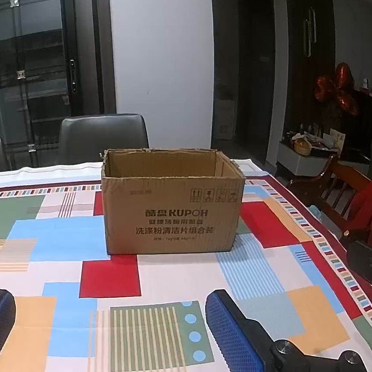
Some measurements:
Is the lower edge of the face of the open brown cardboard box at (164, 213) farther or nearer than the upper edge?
farther
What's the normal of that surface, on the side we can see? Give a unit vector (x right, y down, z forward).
x=0.18, y=0.44, z=-0.88
